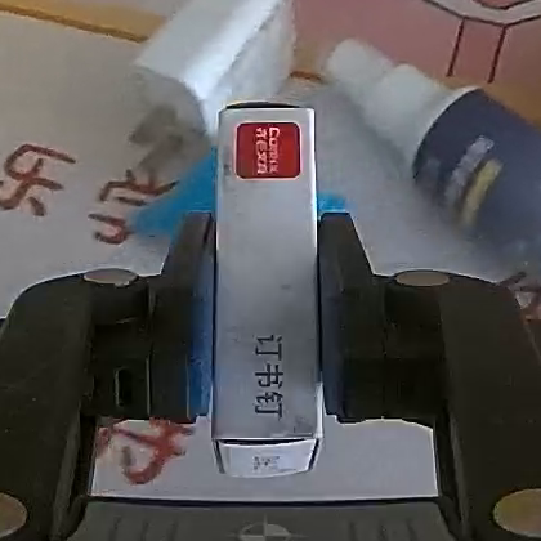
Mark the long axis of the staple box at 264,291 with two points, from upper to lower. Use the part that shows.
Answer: 265,102 and 262,479
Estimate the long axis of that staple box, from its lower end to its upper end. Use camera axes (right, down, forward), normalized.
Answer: (0.00, -0.88, 0.47)
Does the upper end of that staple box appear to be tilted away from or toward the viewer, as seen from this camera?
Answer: Away
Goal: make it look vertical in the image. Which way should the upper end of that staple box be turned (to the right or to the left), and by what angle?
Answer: 0 deg
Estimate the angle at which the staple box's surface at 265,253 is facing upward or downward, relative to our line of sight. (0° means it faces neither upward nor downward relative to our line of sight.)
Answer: Up by 31 deg
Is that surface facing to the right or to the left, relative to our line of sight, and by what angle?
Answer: Left by 4 deg
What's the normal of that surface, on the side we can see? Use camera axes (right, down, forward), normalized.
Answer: (-0.05, -0.49, -0.87)
